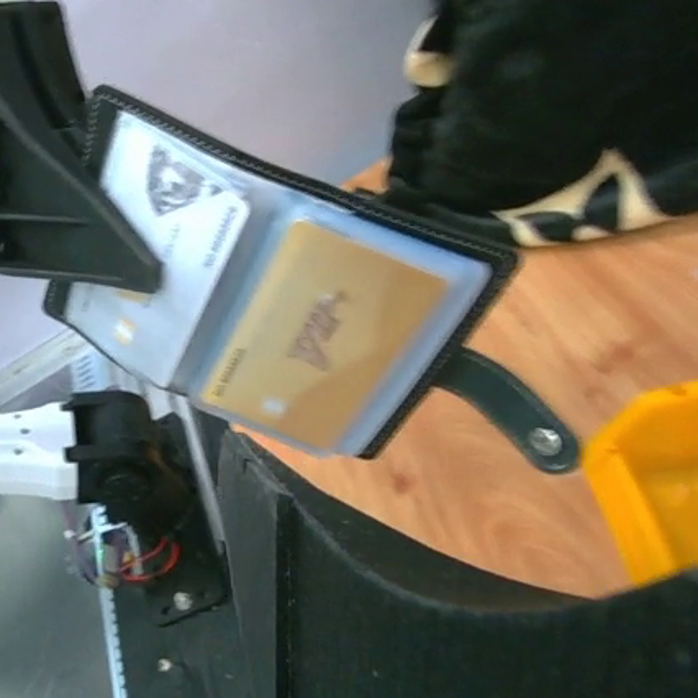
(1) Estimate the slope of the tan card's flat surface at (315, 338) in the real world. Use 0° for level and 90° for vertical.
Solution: 66°.
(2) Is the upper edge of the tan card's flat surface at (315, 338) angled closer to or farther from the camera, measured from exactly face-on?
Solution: Closer.
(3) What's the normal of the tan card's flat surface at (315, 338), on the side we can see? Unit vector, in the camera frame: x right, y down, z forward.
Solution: x=-0.09, y=0.51, z=-0.86
